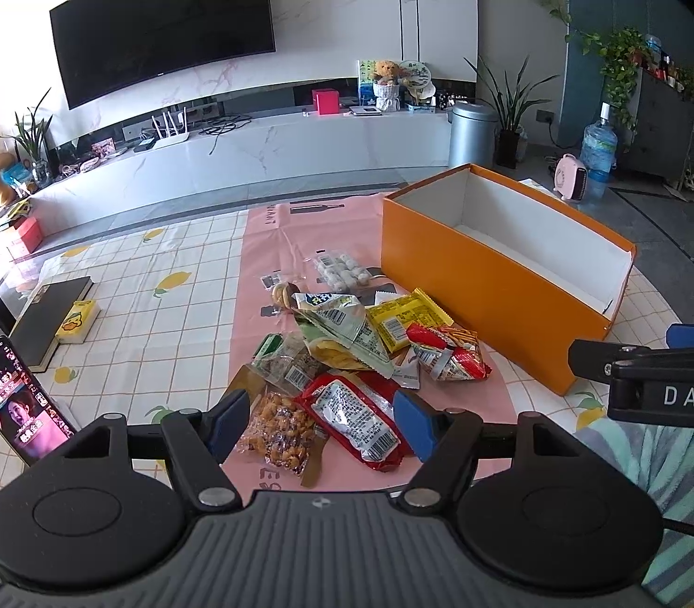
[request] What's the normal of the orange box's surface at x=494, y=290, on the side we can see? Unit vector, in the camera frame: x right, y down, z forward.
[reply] [-0.74, 0.47, -0.48]
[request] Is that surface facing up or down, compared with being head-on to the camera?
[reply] Down.
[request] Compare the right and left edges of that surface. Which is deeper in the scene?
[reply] The left edge.
